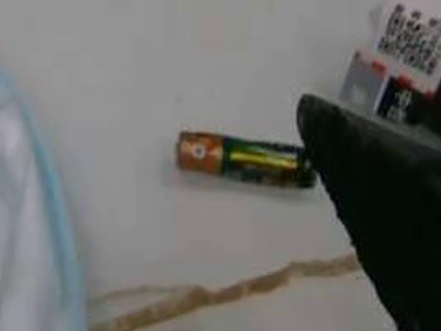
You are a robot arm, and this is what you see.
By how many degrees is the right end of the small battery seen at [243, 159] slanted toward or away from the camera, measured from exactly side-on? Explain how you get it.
Ends: right [316, 171]; left [176, 148]
Axis, left to right (right, down, forward): [0.99, 0.12, 0.11]
Result: Away by 9°

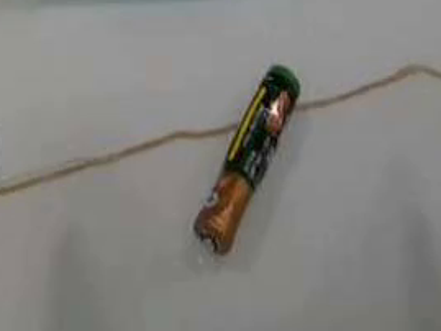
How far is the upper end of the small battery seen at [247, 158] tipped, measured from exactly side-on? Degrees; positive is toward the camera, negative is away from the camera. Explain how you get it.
Ends: upper [289, 70]; lower [207, 244]
Axis, lower to upper (right, down, forward): [0.48, -0.74, 0.48]
Result: -31

